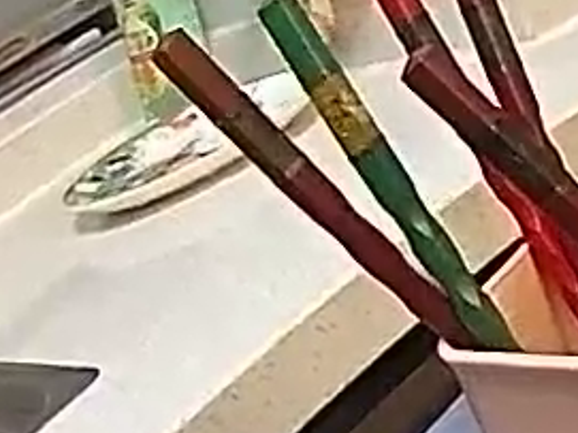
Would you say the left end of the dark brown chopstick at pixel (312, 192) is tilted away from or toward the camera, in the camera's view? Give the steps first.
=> Ends: left (159, 39); right (472, 344)
Axis, right to left (right, down, forward): [-0.71, -0.64, -0.29]
Result: Toward the camera
